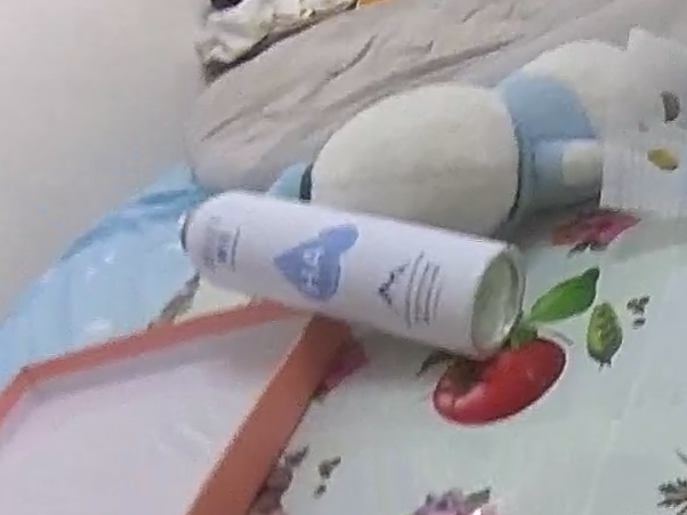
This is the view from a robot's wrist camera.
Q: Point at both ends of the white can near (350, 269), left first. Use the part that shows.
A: (181, 229) and (519, 314)
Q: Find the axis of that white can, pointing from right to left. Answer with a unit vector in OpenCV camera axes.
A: [-0.78, -0.20, 0.59]
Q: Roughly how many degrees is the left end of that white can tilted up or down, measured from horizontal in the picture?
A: up by 14 degrees
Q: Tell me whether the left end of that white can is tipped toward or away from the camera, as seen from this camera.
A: away from the camera
